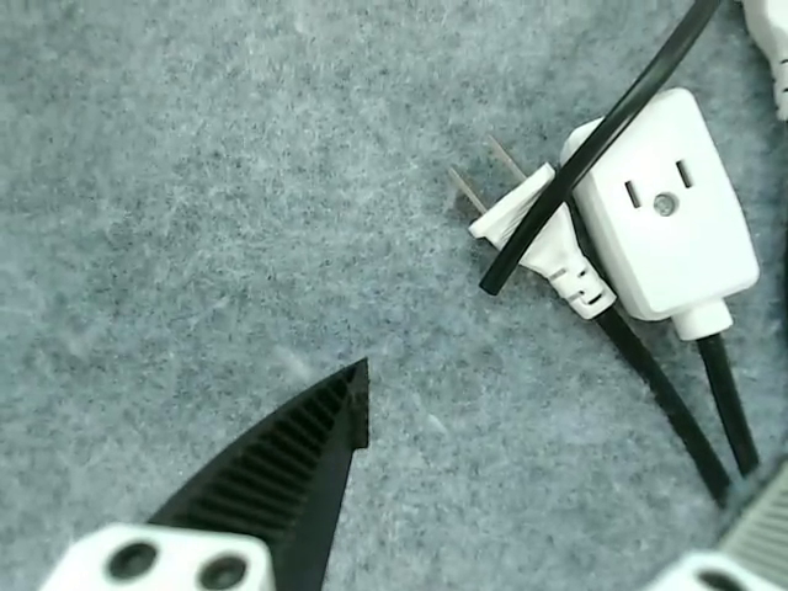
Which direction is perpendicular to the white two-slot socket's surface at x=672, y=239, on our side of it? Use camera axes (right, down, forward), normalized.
(-0.11, 0.01, -0.99)
